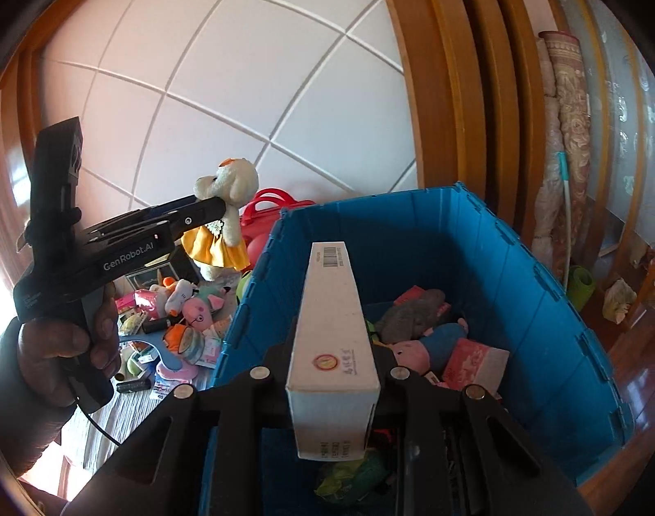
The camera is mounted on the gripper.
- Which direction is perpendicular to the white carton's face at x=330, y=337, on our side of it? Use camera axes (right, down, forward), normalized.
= (-0.01, -0.93, -0.38)
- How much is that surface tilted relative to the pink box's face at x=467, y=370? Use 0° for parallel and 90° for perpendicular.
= 75°
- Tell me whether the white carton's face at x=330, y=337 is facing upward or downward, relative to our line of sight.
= upward
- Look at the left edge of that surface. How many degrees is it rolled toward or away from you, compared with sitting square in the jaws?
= away from me by 1°
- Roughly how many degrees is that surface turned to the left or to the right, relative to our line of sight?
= 0°
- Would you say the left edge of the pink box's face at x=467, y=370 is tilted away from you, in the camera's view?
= yep
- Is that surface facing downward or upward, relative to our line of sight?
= upward
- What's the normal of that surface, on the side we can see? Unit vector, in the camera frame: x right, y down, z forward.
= (-0.94, -0.32, 0.12)
